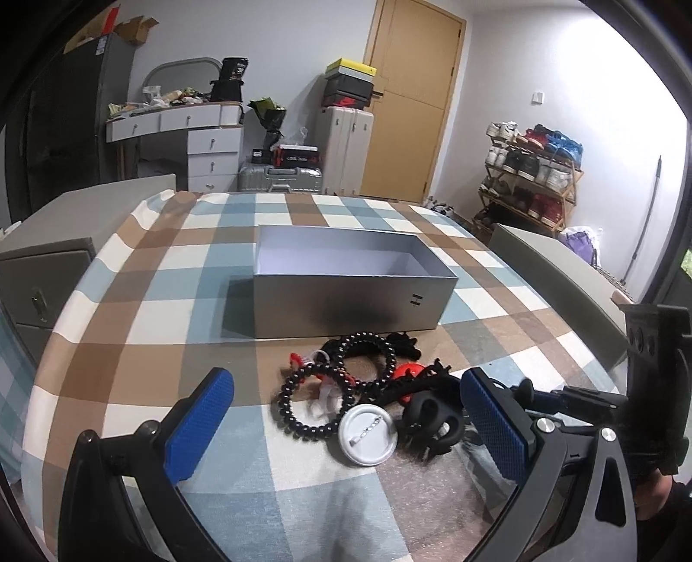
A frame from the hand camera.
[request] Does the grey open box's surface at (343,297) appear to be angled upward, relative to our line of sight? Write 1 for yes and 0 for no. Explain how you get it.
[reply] Normal (right, down, forward): x=0.24, y=0.55, z=-0.80
Result: 0
